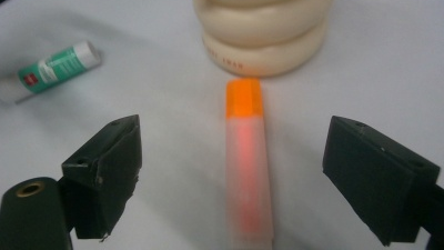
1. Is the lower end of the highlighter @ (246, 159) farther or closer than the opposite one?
closer
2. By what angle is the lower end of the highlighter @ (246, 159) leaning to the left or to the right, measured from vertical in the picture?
4° to the right
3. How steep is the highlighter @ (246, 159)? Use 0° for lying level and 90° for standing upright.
2°
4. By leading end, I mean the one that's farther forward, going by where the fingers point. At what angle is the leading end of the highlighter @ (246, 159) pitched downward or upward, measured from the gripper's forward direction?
41° upward
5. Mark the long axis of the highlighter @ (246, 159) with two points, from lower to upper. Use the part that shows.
(252, 249) and (240, 80)
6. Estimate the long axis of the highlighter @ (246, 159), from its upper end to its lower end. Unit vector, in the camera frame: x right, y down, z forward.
(0.02, 0.88, -0.48)
